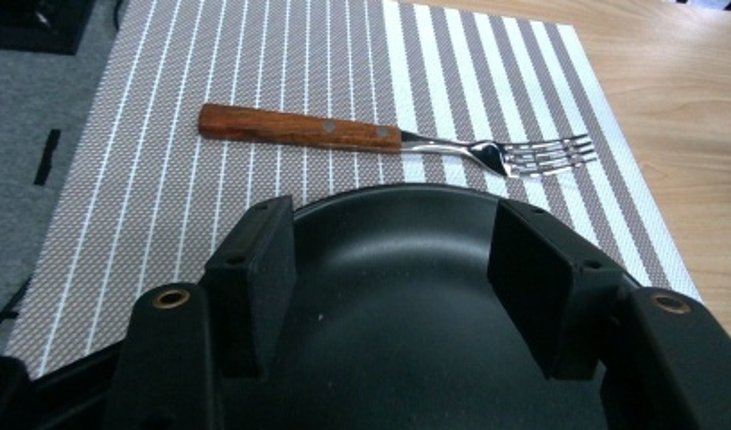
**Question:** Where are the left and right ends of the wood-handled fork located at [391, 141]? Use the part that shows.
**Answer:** [199, 118] and [594, 166]

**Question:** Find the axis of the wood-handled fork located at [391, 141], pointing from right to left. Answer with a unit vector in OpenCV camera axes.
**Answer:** (-0.96, -0.07, -0.26)

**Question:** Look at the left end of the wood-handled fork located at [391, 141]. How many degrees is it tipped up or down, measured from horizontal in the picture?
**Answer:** 7° up

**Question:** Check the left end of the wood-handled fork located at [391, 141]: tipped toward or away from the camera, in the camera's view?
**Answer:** toward the camera

